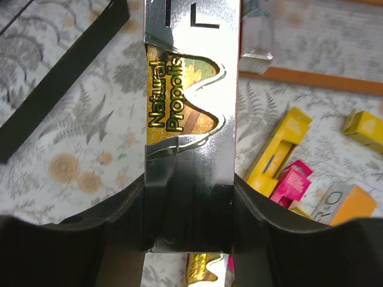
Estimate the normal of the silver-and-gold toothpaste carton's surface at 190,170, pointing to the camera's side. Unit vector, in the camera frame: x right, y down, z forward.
x=0.04, y=-0.01, z=-1.00
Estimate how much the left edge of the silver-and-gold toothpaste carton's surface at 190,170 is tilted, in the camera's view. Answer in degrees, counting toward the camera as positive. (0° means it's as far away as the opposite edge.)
2
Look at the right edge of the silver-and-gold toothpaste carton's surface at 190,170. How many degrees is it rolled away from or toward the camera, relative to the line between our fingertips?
3° away
